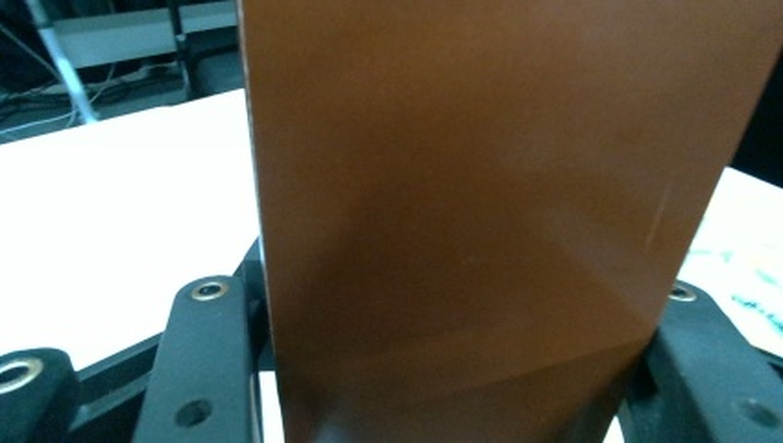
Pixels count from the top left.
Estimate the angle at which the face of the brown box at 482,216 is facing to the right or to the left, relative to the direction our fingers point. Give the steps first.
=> Normal (right, down, forward): [0.04, 0.43, -0.90]
Fingers: [0.00, -0.30, 0.95]
Result: 2 deg right
